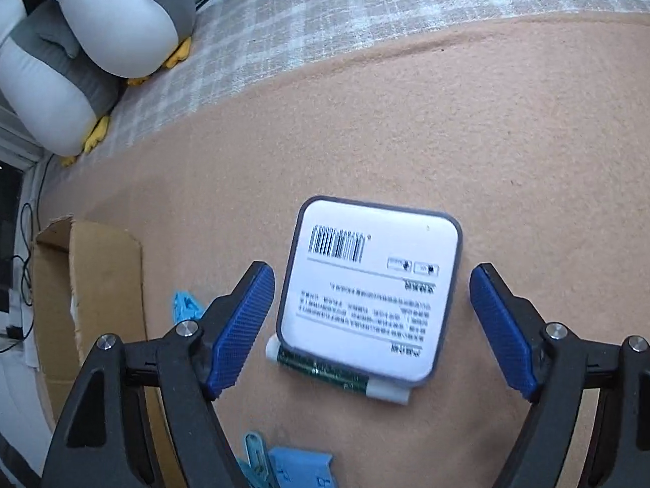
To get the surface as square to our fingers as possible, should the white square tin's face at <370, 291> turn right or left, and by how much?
turn it right by 18 degrees
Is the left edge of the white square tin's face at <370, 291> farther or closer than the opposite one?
farther
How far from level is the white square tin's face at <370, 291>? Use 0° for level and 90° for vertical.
1 degree
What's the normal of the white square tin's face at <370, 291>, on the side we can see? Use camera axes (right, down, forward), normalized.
x=-0.40, y=-0.10, z=-0.91
